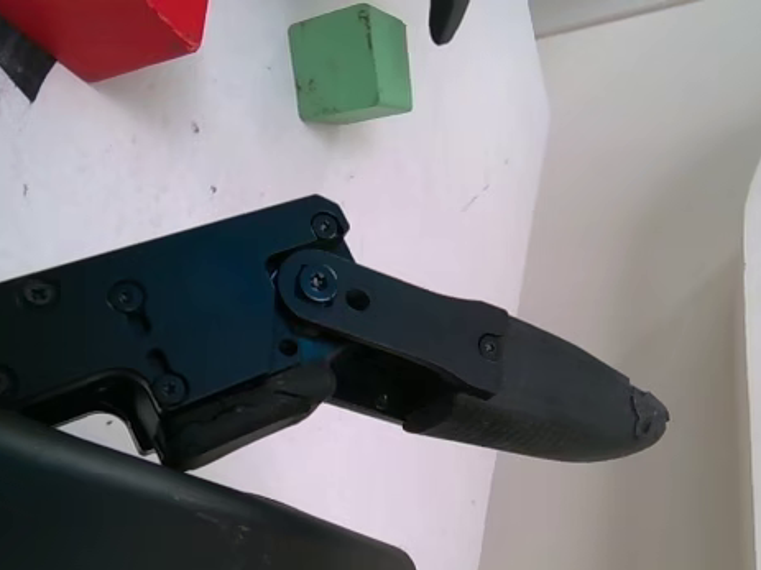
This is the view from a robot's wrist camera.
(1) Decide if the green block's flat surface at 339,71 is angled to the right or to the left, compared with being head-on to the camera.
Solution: to the left
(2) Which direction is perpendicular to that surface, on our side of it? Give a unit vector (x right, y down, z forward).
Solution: [-0.39, 0.19, -0.90]
